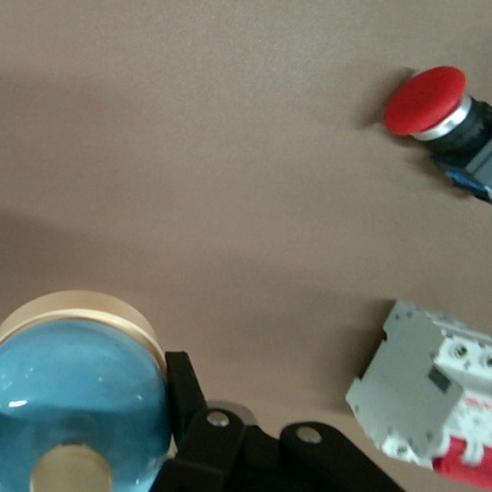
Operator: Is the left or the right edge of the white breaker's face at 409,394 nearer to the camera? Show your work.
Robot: Normal (right, down, forward): [-0.85, -0.26, -0.47]
Result: right
